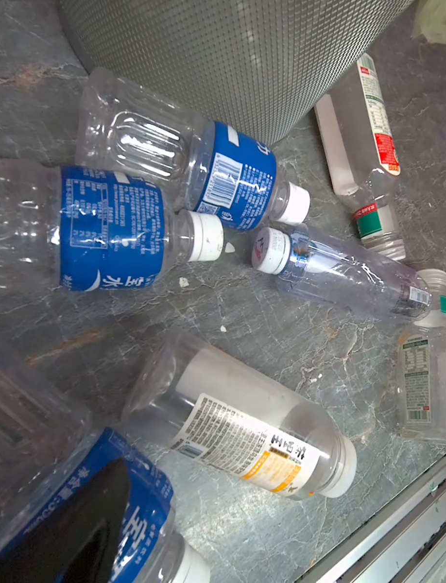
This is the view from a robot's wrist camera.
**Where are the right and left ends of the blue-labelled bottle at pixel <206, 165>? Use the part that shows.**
<305, 216> and <81, 100>

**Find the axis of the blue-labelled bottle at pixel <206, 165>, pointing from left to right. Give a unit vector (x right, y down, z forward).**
[0.89, 0.26, 0.36]

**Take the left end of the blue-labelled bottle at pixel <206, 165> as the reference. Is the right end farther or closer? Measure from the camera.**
Farther.

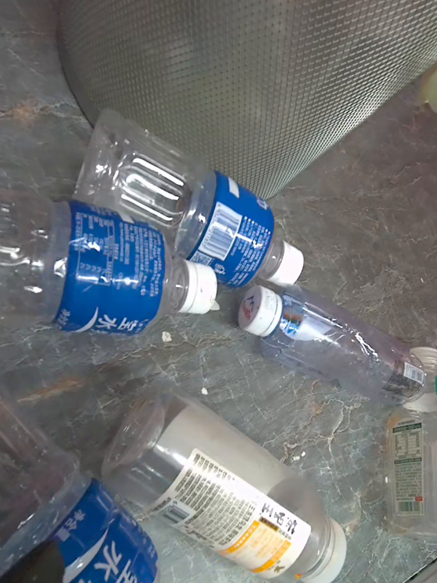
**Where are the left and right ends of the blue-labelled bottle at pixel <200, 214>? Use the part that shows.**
<89, 139> and <296, 279>

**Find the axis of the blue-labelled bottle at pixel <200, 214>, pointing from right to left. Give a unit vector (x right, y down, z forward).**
[-0.81, -0.43, -0.40]

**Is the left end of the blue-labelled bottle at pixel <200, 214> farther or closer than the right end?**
Closer.

